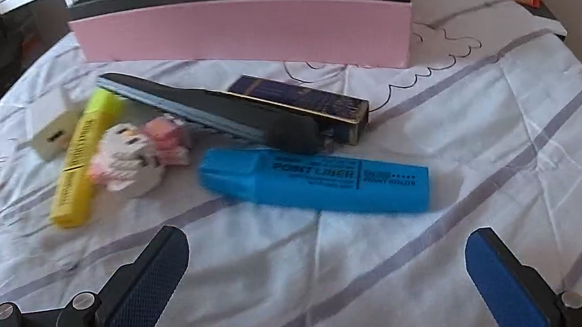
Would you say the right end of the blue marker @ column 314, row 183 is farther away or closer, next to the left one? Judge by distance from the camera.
Closer.
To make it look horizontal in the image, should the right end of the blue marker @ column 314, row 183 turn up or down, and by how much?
Turn it 5 degrees up.
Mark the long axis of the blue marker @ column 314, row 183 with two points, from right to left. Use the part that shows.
column 430, row 192 and column 199, row 170
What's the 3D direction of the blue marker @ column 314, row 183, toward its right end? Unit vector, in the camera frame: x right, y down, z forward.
[0.97, 0.09, -0.22]
